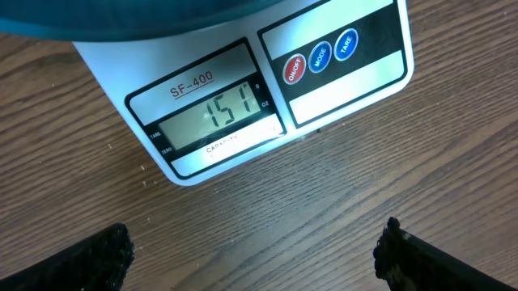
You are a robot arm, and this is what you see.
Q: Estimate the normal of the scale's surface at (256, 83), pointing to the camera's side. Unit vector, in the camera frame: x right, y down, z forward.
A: x=0.15, y=0.44, z=-0.89
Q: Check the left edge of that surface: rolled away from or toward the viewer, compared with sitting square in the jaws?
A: Toward
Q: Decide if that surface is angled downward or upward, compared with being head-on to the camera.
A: Down
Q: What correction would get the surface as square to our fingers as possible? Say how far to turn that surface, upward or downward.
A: 0°
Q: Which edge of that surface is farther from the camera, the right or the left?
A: Right
